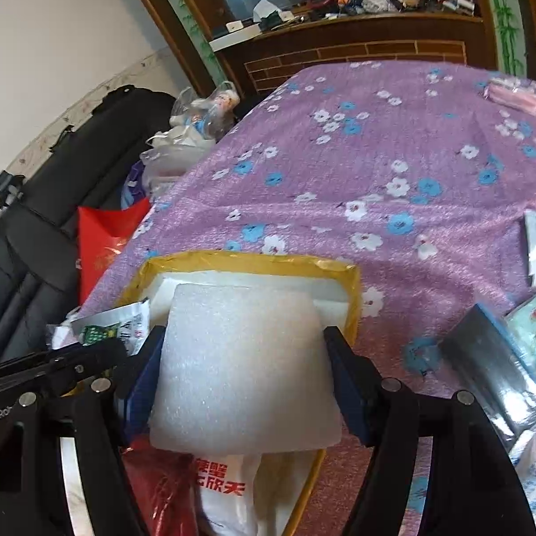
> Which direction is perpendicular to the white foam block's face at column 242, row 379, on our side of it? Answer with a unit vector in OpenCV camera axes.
(0.12, -0.62, -0.77)
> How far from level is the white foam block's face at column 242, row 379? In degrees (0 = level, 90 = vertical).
24°
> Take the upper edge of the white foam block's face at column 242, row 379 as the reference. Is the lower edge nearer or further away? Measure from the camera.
nearer
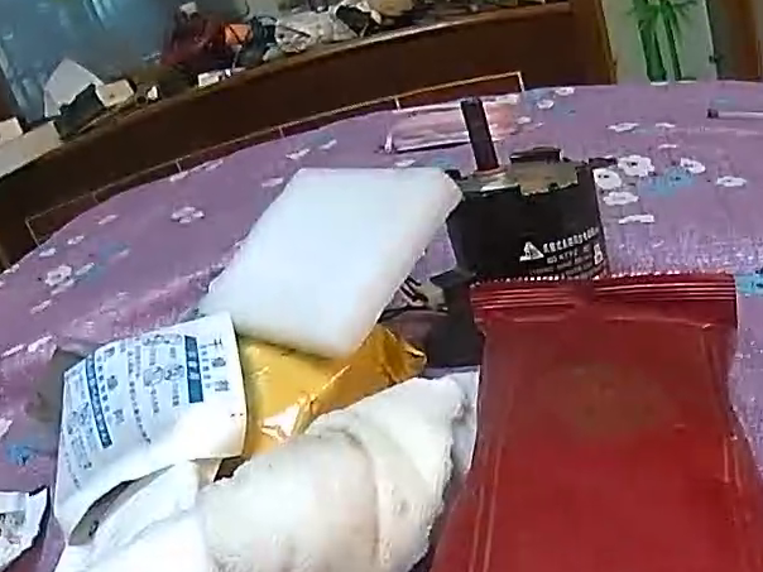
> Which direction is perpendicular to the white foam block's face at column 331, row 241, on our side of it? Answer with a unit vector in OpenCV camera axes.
(-0.50, -0.52, -0.69)
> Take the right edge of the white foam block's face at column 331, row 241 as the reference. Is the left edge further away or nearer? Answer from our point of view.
further away
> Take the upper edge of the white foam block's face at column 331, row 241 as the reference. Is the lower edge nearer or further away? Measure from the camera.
nearer
